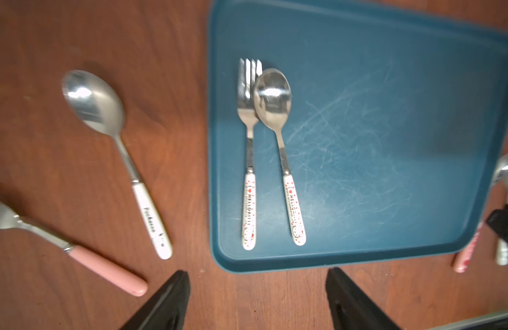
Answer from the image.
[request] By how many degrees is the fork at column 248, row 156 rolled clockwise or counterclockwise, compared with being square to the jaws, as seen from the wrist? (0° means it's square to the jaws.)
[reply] counterclockwise by 1°
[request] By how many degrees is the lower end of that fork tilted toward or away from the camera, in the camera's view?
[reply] away by 7°
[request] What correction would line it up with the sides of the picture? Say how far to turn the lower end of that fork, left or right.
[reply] turn it left by 2°
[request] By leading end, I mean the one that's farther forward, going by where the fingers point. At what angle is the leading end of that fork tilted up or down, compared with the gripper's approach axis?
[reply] up by 72°
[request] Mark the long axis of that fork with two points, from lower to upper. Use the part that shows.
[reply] column 251, row 249 and column 246, row 58
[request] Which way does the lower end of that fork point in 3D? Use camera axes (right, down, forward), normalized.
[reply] (0.03, 0.99, 0.15)
